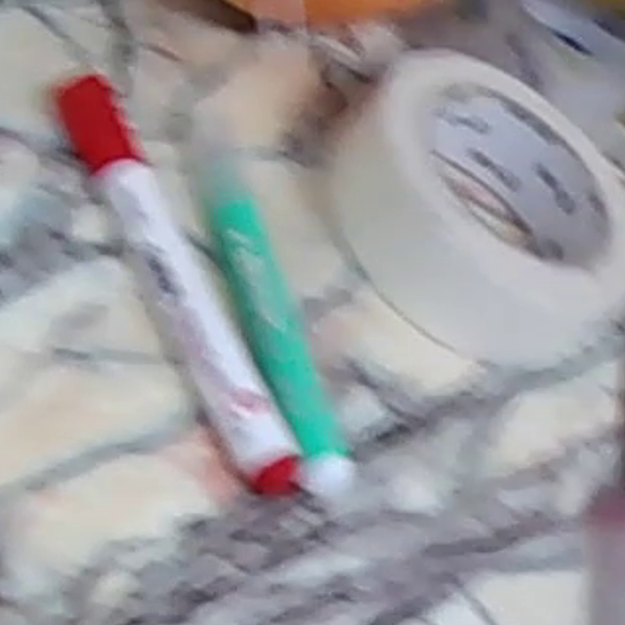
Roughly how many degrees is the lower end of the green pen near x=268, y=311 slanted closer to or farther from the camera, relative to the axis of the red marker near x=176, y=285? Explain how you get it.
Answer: Ends: lower x=342, y=498; upper x=199, y=124
Axis, upper to lower (right, down, forward): (0.33, 0.78, -0.53)
Other ends: lower x=283, y=493; upper x=78, y=77
Other axis, upper to lower: (0.46, 0.82, -0.34)
Result: Closer to the camera by 11°
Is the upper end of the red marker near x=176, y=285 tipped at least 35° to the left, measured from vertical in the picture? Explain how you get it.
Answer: Ends: upper x=78, y=77; lower x=283, y=493
Result: No
